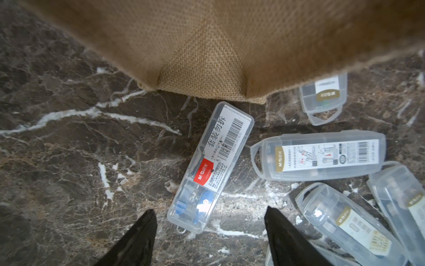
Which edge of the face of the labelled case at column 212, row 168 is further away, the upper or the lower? lower
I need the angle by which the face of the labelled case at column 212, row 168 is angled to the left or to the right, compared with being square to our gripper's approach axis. right by 3°
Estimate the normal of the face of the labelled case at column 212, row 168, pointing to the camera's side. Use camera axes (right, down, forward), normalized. (0.06, 0.09, -0.99)
